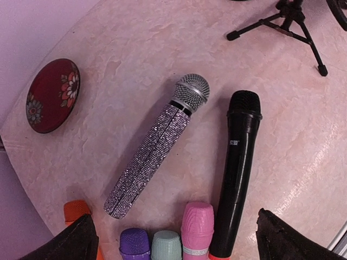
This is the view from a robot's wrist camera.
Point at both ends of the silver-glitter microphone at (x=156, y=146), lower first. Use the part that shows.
(x=110, y=215) and (x=202, y=77)
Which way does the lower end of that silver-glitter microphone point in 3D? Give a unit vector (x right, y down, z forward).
x=-0.56, y=0.83, z=0.00
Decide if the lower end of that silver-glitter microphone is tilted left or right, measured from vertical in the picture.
left
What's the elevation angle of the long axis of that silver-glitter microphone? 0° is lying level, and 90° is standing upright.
3 degrees
